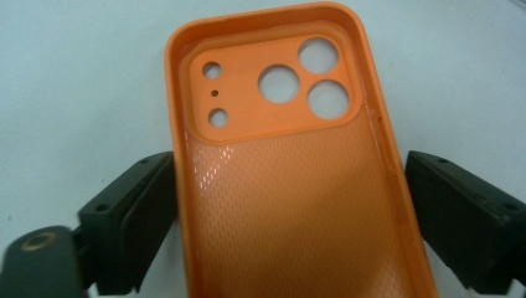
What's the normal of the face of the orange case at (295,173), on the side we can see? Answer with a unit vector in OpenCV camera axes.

(-0.02, -0.21, -0.98)

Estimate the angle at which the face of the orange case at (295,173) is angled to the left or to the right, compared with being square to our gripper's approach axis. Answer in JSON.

{"direction": "left", "degrees": 1}

